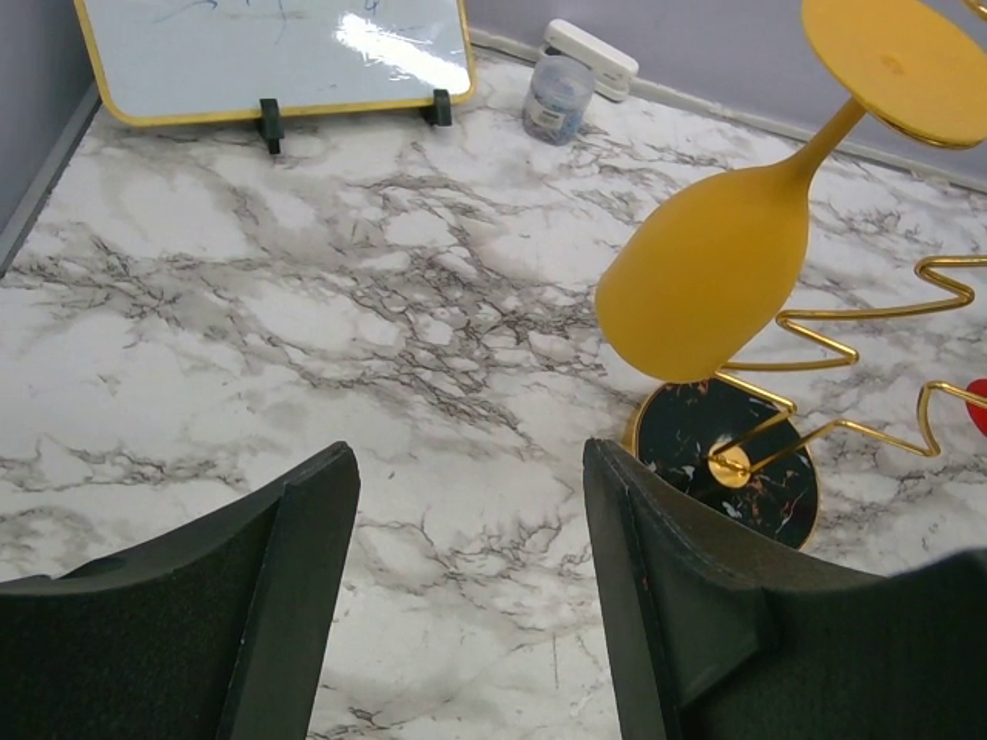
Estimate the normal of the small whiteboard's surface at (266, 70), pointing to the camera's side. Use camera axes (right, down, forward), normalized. x=0.41, y=0.07, z=-0.91
